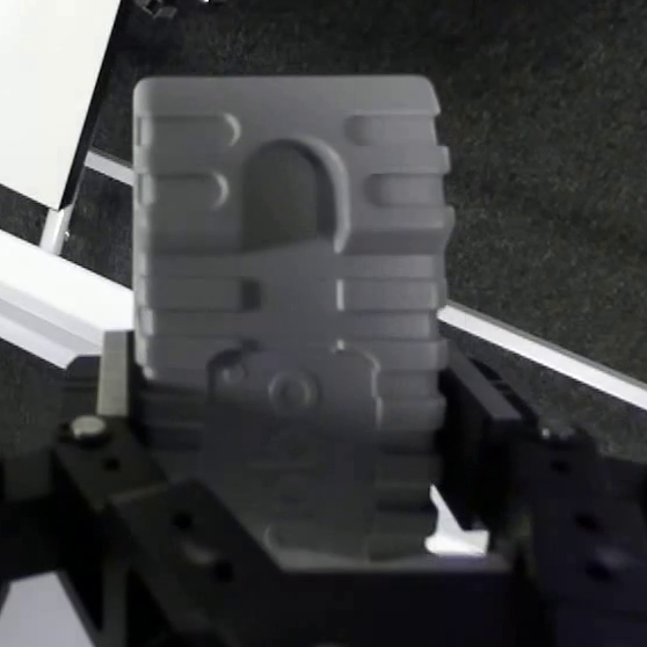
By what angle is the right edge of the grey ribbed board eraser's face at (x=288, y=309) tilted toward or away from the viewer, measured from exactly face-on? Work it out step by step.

Normal (right, down, forward): x=0.22, y=0.09, z=-0.97
Result: Away by 11 degrees

